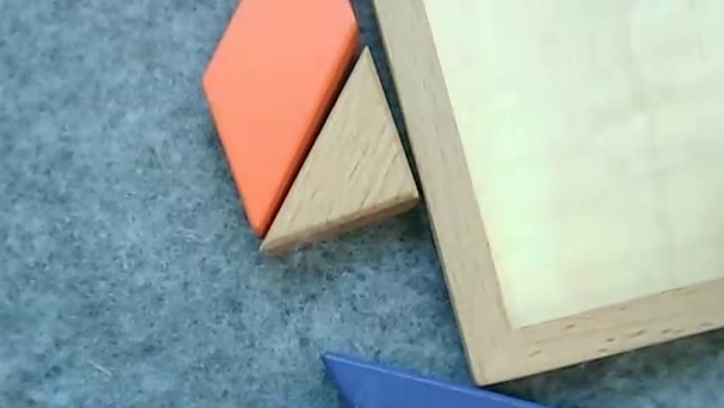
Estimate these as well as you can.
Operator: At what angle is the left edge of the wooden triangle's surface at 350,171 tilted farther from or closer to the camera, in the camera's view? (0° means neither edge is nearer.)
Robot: Farther from the camera by 7°
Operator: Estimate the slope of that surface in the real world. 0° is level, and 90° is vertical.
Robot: 4°
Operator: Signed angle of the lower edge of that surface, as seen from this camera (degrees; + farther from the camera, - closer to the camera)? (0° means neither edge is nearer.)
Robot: -22
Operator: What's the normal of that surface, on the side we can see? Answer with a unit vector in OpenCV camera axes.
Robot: (-0.10, -0.33, -0.94)
